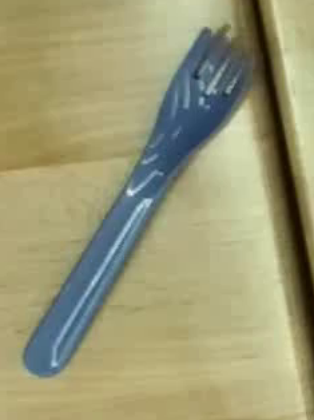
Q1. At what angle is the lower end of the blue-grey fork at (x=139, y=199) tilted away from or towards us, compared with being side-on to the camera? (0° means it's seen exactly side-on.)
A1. away by 20 deg

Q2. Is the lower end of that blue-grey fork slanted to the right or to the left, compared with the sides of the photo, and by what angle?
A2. left by 31 deg

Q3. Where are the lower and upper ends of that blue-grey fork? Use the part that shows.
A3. (x=35, y=374) and (x=236, y=36)

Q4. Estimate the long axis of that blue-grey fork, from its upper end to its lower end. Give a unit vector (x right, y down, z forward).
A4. x=-0.45, y=0.83, z=0.33

